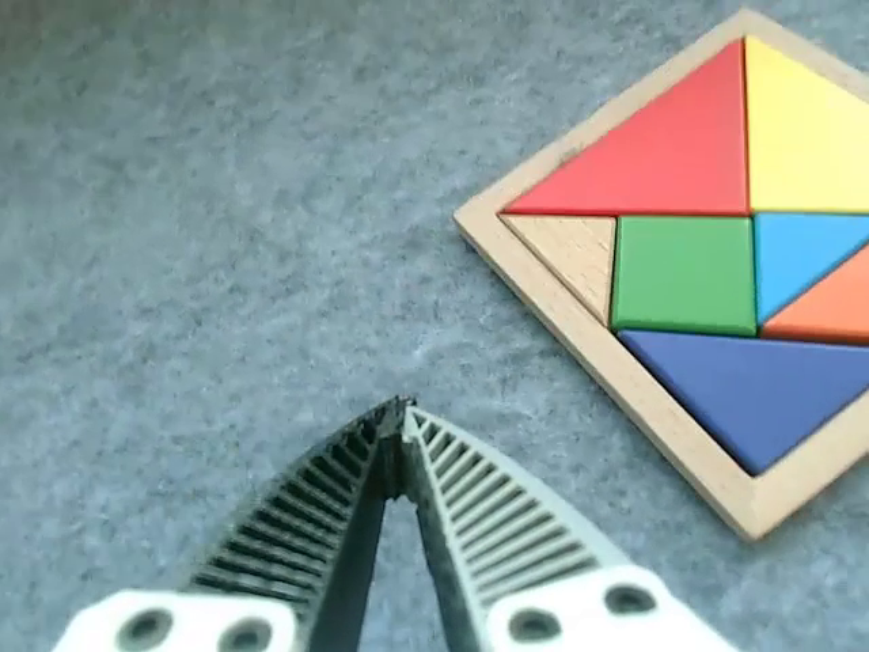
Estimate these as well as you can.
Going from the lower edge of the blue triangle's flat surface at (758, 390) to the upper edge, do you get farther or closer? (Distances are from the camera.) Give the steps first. Normal (right, down, forward): x=-0.22, y=-0.36, z=-0.90
Result: farther
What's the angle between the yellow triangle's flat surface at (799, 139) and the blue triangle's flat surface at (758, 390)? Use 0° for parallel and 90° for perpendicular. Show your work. Normal (right, down, forward): x=-0.20, y=-0.41, z=-0.89
Other normal: x=-0.22, y=-0.36, z=-0.90
Result: 3°
